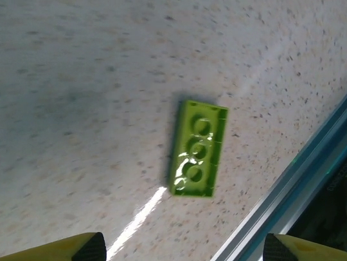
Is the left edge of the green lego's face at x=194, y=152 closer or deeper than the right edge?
Closer
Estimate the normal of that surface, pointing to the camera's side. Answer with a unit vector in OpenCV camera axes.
[0.30, 0.03, -0.95]
